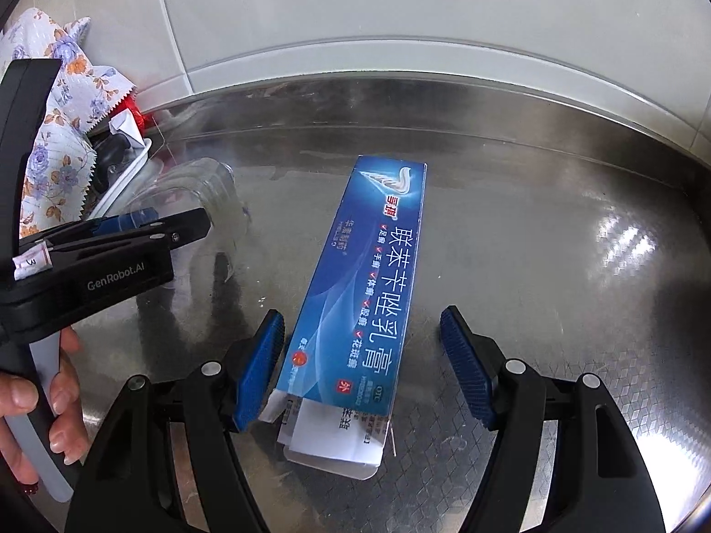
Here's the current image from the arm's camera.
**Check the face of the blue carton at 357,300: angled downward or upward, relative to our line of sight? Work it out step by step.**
Normal (right, down, forward): [0.00, -0.51, -0.86]
Result: upward

